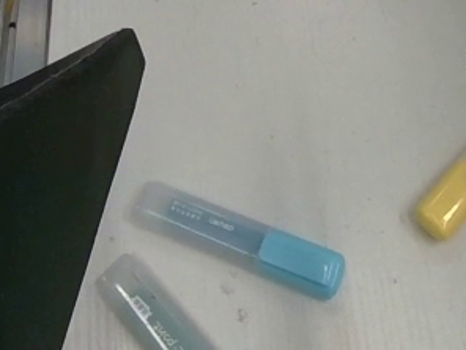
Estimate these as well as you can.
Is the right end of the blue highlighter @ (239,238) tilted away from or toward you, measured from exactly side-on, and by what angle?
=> Toward me by 15 degrees.
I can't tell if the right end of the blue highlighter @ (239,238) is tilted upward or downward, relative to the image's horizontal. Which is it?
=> Downward.
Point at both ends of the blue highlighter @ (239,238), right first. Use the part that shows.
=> (341,280) and (137,197)
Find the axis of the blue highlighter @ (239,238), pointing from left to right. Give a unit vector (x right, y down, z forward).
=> (0.89, 0.34, -0.30)
